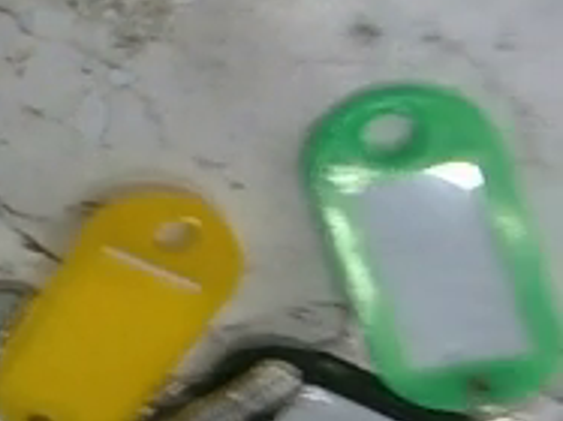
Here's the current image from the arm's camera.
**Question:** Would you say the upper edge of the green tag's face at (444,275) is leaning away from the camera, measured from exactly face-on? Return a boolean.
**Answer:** false

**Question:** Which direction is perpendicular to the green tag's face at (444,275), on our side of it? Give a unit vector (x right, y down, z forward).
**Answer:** [0.12, 0.47, -0.88]

